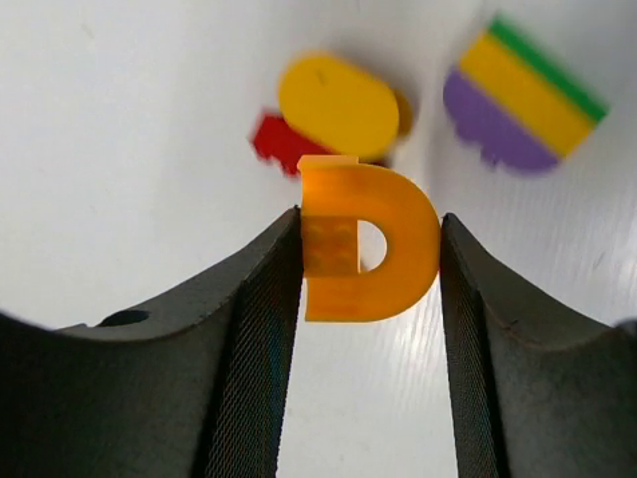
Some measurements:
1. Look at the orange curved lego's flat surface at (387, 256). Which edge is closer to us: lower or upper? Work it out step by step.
Normal (right, down, forward): (-0.06, 0.38, -0.92)
Result: The upper edge.
